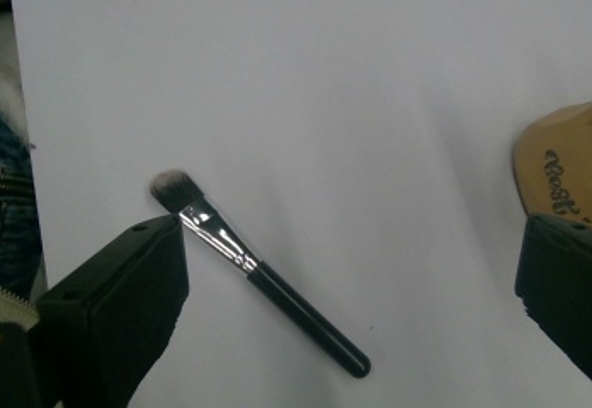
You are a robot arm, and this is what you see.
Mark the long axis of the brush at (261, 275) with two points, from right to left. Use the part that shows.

(367, 374) and (157, 176)

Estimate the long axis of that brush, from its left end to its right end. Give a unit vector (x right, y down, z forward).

x=0.73, y=0.66, z=-0.14

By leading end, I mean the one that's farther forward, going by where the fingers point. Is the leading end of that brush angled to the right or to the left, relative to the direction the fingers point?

left

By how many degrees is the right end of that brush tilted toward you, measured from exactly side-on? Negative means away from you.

5

